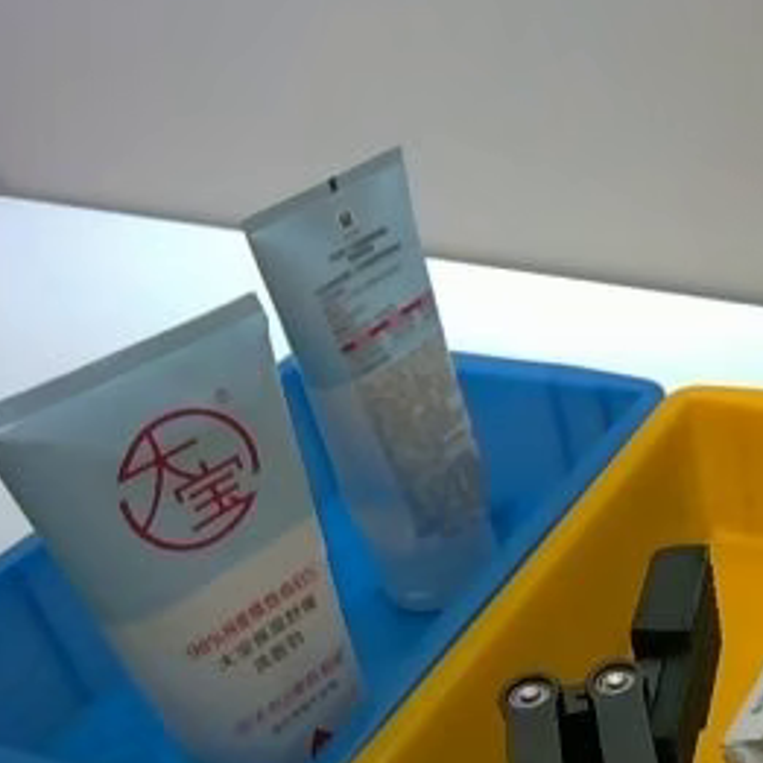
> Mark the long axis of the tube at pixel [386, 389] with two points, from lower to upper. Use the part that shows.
[453, 603] and [315, 161]
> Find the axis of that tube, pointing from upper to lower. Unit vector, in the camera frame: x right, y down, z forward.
(0.22, 0.80, 0.55)
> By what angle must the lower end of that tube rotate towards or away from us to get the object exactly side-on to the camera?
turn it 35 deg towards us
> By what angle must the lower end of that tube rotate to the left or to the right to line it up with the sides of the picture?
turn it 17 deg to the left
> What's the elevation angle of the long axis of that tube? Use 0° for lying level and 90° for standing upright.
84 deg
